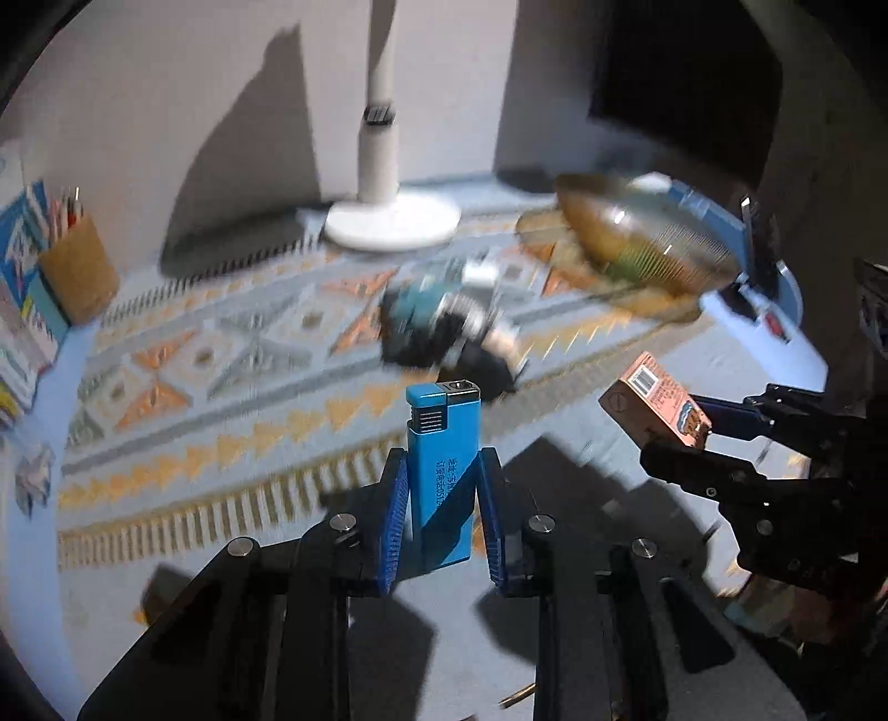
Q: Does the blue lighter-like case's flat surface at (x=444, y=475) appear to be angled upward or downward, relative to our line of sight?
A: Down.
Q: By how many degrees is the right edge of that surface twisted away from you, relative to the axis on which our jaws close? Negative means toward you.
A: 20
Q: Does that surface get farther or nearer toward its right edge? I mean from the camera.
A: Farther.
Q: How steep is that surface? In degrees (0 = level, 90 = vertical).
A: 54 degrees.
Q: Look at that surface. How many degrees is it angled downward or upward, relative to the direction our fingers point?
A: 3 degrees up.
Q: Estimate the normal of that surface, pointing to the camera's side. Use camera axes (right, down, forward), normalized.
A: (0.37, 0.18, -0.91)
